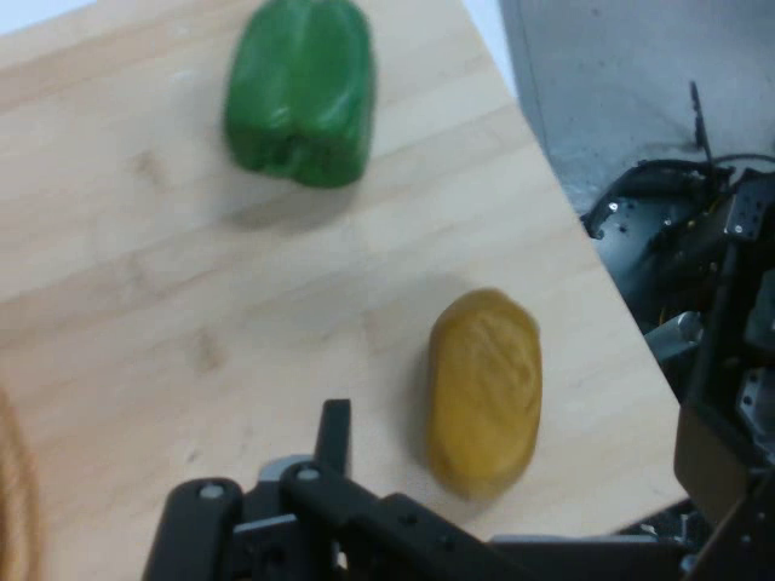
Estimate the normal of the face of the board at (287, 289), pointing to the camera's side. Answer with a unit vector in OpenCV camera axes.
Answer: x=0.06, y=-0.23, z=-0.97
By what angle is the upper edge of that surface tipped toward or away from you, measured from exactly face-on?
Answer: 13 deg away.
